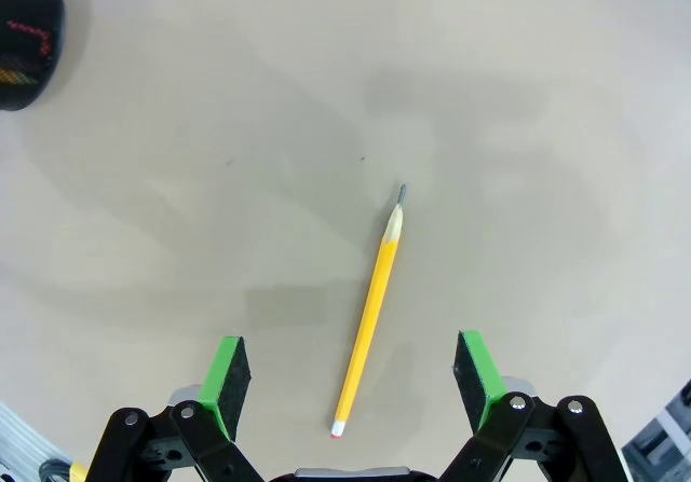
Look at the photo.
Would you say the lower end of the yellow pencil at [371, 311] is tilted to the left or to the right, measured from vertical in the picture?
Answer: left
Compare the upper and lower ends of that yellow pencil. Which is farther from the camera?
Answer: lower
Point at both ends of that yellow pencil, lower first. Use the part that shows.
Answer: [335, 437] and [404, 185]
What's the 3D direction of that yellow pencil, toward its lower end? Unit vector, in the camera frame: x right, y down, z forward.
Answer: [-0.20, 0.92, 0.34]
